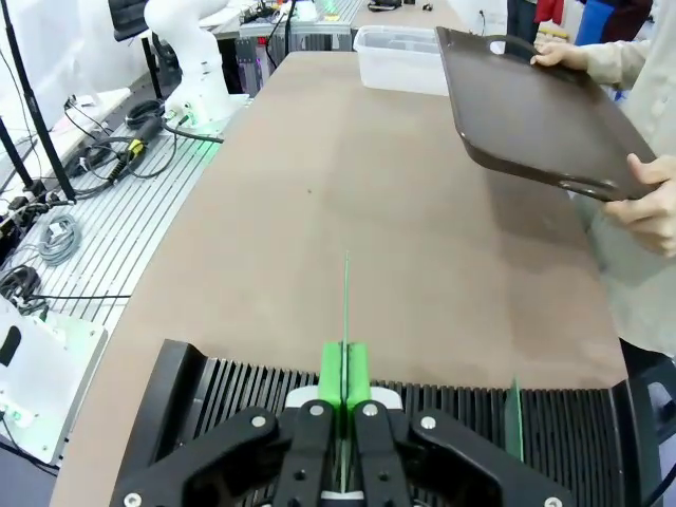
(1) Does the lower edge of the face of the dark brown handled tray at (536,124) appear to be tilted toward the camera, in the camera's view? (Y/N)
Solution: Y
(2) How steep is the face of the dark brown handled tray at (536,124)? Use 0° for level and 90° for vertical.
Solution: 4 degrees
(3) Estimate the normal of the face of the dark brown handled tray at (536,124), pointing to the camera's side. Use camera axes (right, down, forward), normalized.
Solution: (0.04, -0.64, -0.76)
